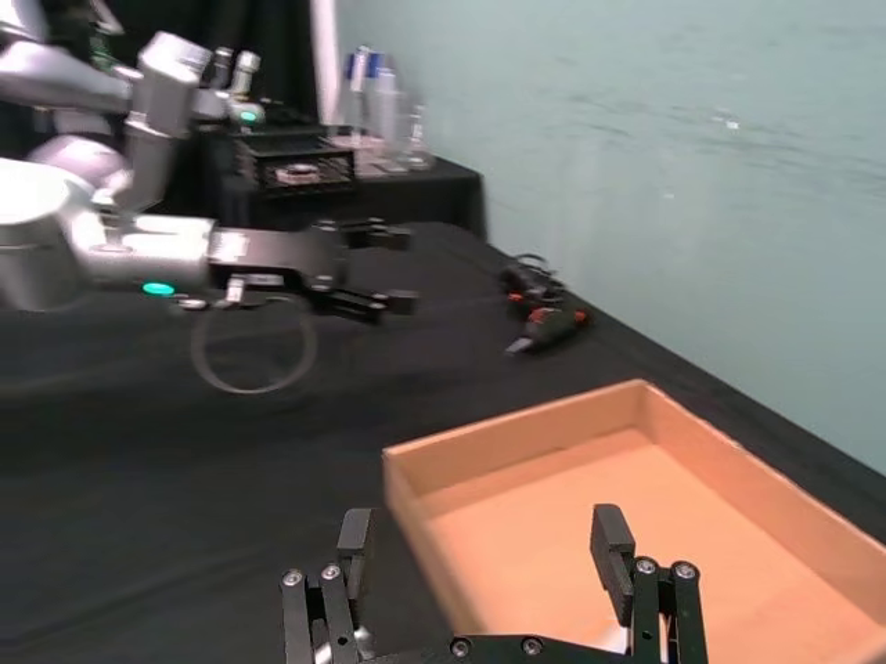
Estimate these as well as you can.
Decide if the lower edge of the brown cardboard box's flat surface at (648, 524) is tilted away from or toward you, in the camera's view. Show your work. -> Normal (right, down, forward): (0.03, -0.88, -0.47)
Result: Toward.
